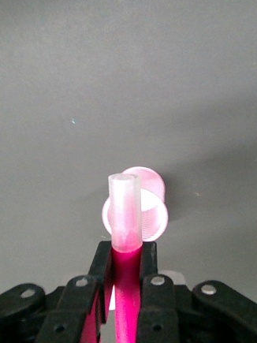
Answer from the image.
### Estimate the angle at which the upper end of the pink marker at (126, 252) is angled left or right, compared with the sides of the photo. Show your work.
Ends: upper (123, 173); lower (129, 342)
Result: 2° left

